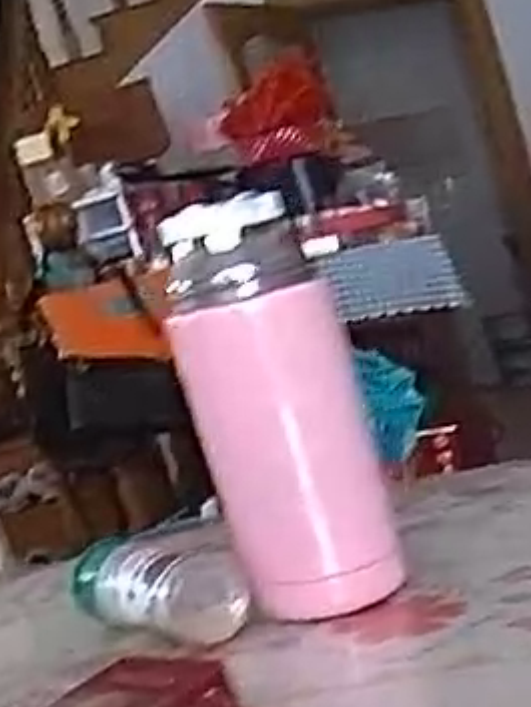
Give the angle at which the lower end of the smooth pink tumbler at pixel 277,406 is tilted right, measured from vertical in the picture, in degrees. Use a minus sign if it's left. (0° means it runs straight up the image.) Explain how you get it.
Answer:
Ends: lower 341,614; upper 208,203
Result: 18
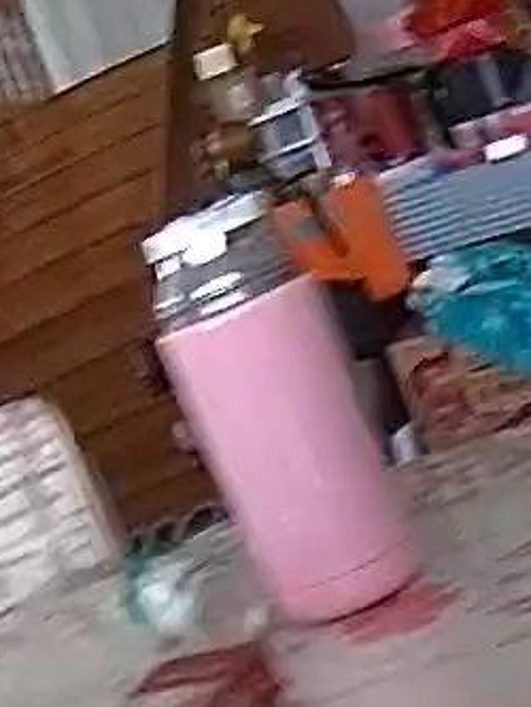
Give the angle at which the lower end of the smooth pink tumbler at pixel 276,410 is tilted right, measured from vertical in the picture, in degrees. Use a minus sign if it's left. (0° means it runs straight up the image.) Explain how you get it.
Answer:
Ends: lower 357,611; upper 199,210
Result: 21
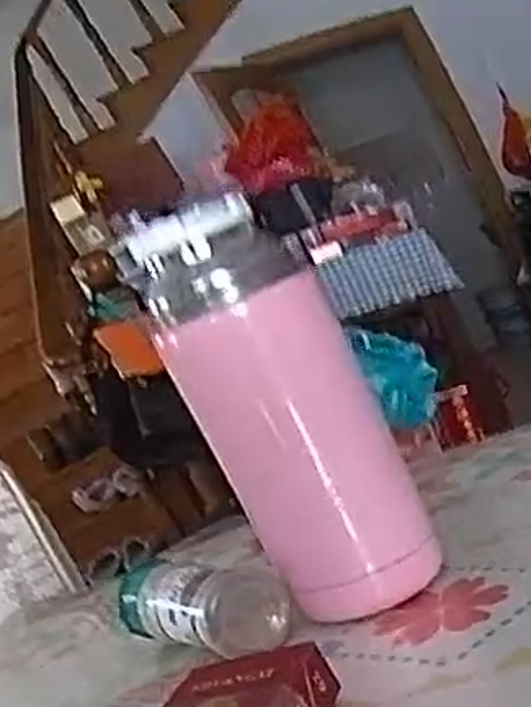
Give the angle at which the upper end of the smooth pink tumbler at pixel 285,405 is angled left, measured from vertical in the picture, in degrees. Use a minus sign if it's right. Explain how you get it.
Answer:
Ends: upper 179,209; lower 381,610
Result: 27
